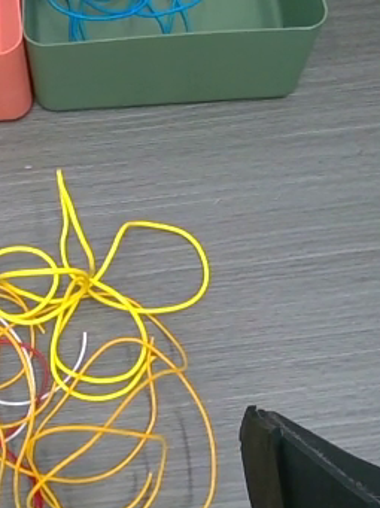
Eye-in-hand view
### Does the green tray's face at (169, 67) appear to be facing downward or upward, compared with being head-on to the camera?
downward

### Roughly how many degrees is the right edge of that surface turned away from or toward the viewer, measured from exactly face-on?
10° away from the viewer

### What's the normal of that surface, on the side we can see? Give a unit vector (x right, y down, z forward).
[0.12, 0.90, -0.43]

